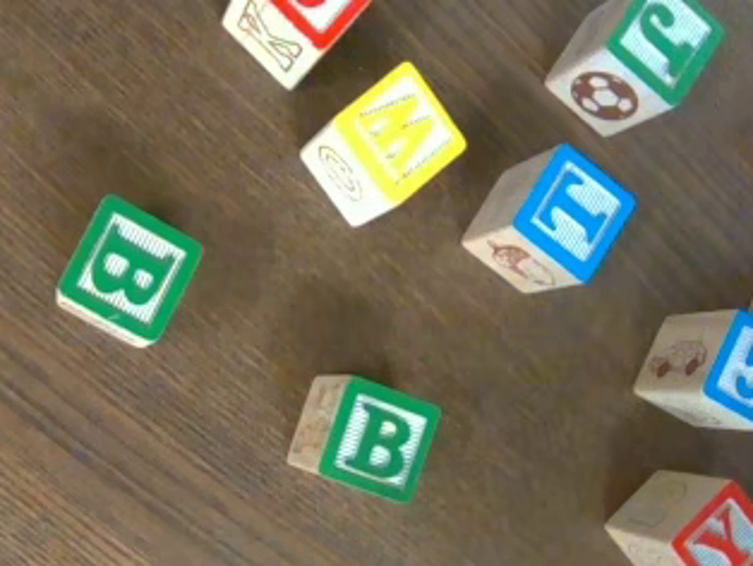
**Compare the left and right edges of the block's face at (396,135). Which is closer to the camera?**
The left edge

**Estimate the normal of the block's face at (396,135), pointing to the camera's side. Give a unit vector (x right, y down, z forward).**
[0.33, -0.11, -0.94]

